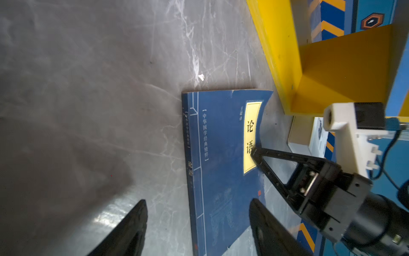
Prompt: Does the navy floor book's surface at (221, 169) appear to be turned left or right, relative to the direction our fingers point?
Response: right

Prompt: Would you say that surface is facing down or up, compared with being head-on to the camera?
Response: down

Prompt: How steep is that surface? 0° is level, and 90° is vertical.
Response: 2 degrees

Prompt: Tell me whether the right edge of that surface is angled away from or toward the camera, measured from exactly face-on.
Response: away

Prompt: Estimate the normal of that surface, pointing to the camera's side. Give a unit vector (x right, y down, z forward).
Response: (0.67, 0.14, -0.73)

